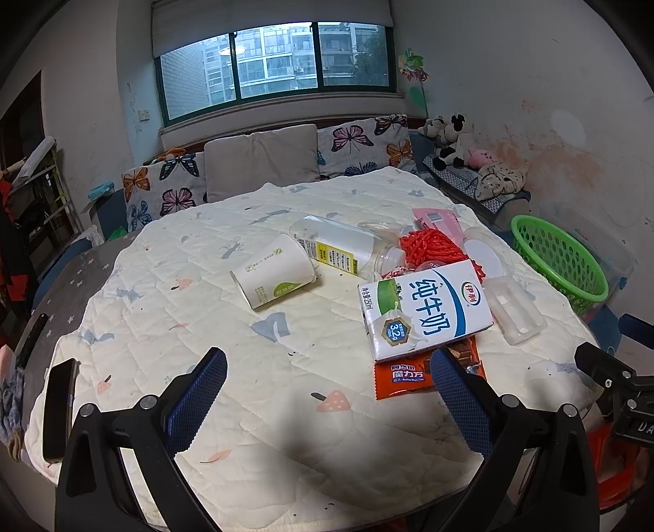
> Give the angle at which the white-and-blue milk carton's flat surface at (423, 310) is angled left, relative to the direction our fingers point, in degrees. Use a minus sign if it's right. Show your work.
Normal (right, down, forward): [-0.15, -0.43, -0.89]
Fingers: [-0.02, -0.22, 0.98]
Result: 12
